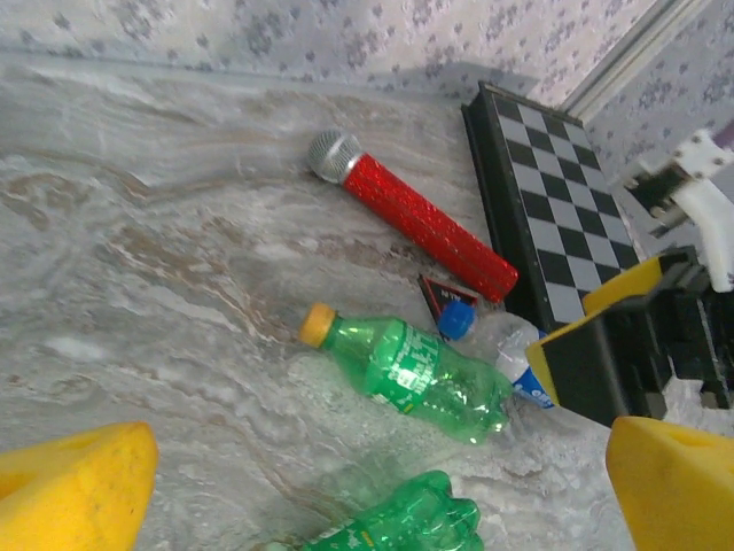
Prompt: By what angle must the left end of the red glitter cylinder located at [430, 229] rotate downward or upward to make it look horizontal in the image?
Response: turn it downward by 37 degrees

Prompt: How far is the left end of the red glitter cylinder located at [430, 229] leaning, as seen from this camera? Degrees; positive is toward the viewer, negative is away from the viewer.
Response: 6

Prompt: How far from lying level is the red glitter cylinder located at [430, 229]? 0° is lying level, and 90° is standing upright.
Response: 1 degree

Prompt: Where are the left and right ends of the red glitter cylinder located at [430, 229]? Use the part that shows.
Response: [351, 169] and [510, 290]

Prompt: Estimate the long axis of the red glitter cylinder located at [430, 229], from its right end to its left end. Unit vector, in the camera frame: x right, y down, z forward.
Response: x=-0.80, y=-0.60, z=-0.05

